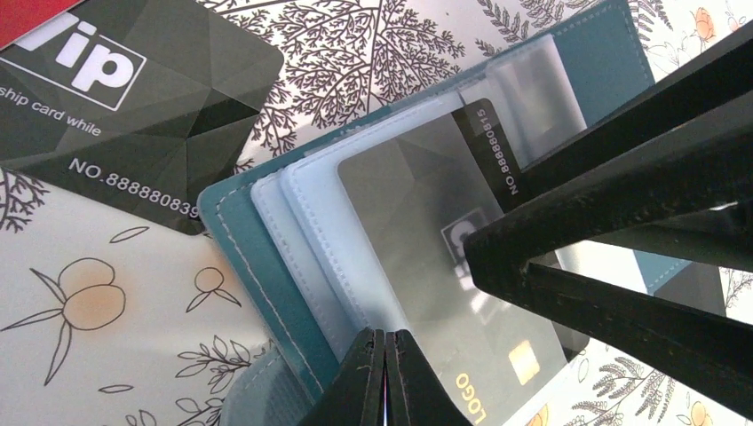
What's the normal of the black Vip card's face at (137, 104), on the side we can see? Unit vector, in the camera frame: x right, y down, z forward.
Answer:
[0.42, -0.11, -0.90]
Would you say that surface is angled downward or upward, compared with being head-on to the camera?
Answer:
up
